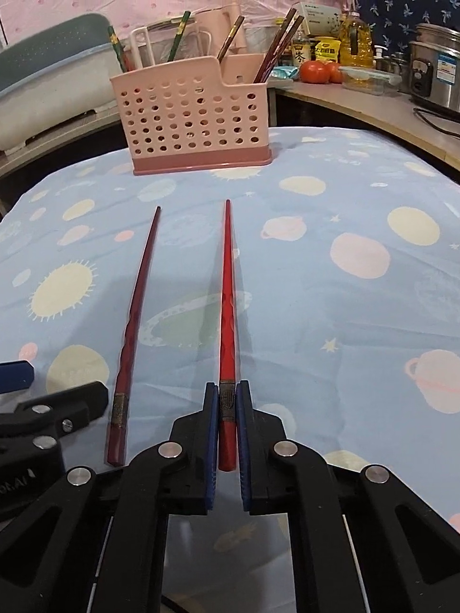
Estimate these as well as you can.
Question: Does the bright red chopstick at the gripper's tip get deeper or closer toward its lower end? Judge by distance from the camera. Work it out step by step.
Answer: Ends: lower (228, 471); upper (227, 199)
Axis, upper to lower (right, down, forward): [0.01, 0.65, -0.76]
Result: closer

